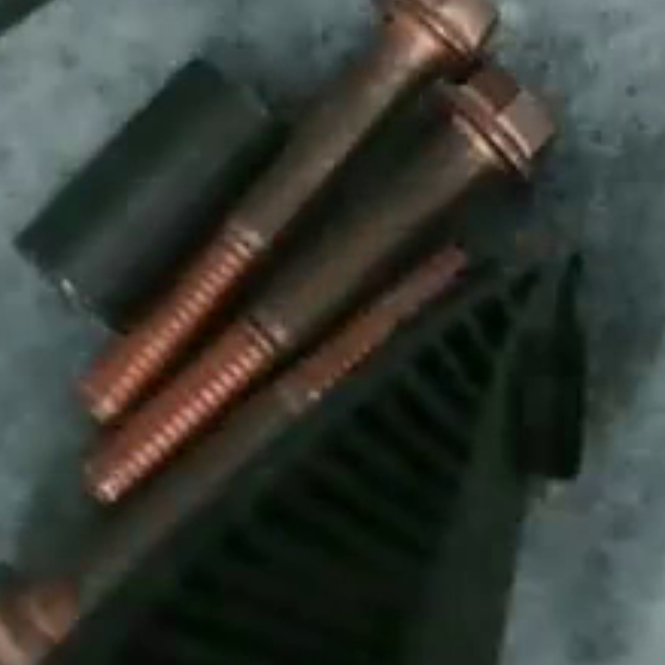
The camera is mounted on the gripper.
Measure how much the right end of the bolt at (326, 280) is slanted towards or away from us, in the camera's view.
2 deg towards us
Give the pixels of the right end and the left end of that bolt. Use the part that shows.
(533, 94) and (91, 492)
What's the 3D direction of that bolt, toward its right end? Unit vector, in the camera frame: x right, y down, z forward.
[0.73, -0.68, -0.06]
